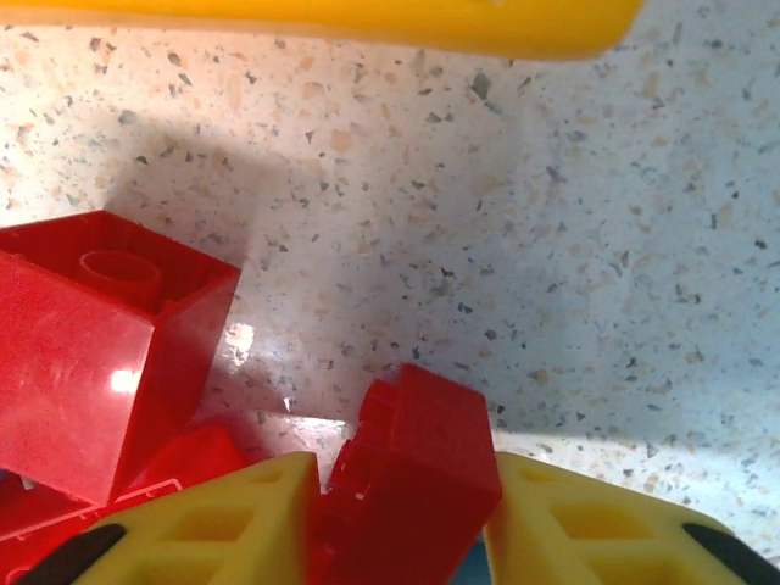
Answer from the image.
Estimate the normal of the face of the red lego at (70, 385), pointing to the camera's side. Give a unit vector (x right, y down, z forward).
[-0.06, 0.28, -0.96]
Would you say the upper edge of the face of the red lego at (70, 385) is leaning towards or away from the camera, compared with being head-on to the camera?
towards
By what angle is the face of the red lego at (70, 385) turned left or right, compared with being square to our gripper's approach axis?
3 deg left
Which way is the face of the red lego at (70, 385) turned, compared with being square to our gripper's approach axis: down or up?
up
